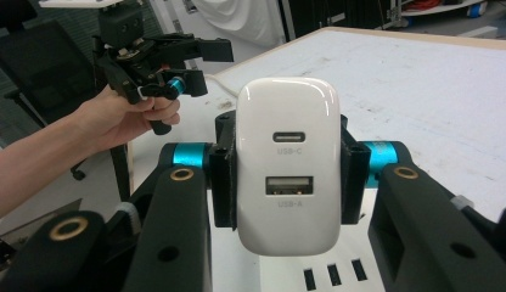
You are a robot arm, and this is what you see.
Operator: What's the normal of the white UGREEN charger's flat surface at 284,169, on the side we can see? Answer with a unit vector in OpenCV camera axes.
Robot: x=-0.08, y=-0.01, z=-1.00
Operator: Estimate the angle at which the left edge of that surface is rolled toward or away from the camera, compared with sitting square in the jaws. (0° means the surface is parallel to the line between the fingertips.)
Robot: 4 degrees away from the camera
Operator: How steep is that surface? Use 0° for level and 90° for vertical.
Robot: 55 degrees
